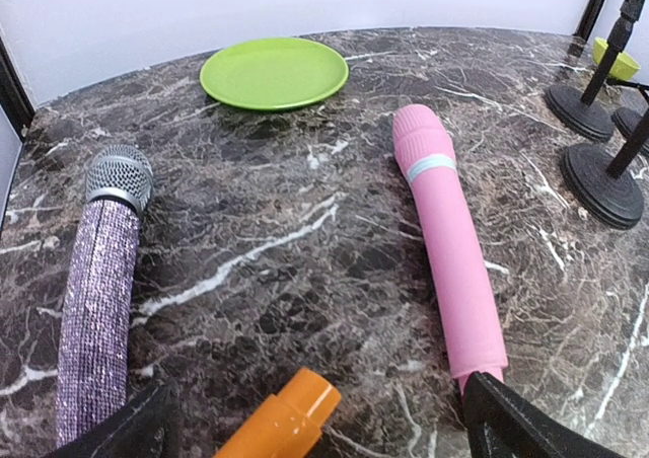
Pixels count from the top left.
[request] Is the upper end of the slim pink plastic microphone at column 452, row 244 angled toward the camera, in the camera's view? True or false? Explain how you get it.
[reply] Ends: upper column 409, row 105; lower column 482, row 387
Axis, lower to upper (right, down, forward): [-0.07, -0.86, 0.50]
Result: False
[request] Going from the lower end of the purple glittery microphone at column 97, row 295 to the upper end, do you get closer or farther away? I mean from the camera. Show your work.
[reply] Ends: upper column 125, row 145; lower column 94, row 449
Axis, lower to upper (right, down, forward): [-0.14, -0.88, 0.46]
Result: Farther away
